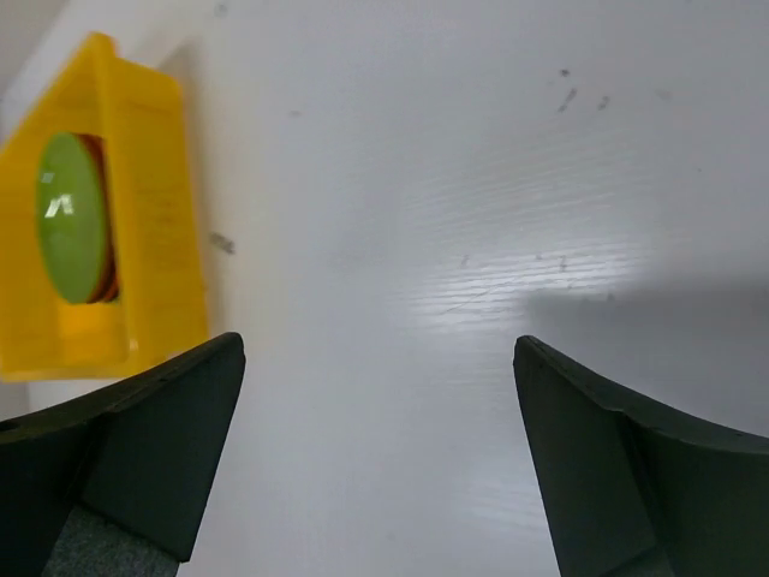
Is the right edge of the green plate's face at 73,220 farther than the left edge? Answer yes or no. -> no
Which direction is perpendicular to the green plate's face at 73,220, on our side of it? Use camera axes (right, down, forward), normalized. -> (-0.60, 0.11, -0.80)
